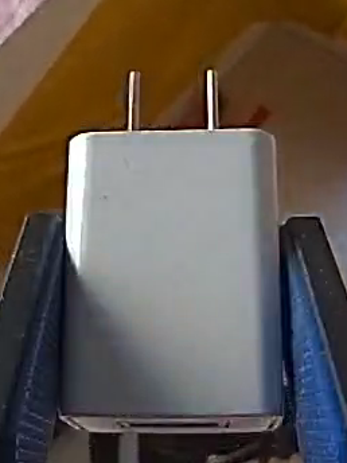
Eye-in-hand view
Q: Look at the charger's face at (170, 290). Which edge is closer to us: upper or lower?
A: Lower
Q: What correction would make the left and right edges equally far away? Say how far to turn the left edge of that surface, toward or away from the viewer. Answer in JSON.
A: {"turn": "toward", "degrees": 3}
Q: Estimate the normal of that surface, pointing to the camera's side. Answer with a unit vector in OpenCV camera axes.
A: x=-0.05, y=-0.32, z=-0.95
